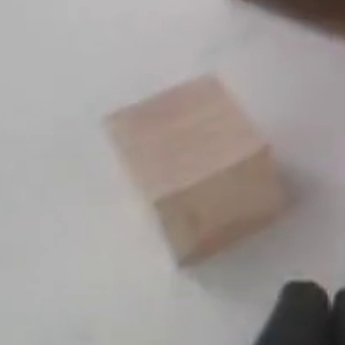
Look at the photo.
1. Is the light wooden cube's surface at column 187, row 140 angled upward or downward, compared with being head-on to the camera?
Up.
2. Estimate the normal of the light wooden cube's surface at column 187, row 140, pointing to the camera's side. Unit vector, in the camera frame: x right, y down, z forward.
x=-0.20, y=-0.59, z=-0.78
